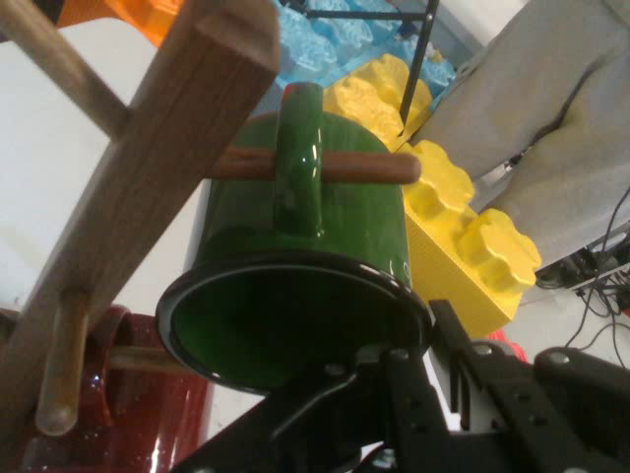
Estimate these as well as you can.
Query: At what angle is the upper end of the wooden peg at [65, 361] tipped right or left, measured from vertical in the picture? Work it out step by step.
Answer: Ends: upper [75, 291]; lower [55, 435]
Result: 8 degrees right
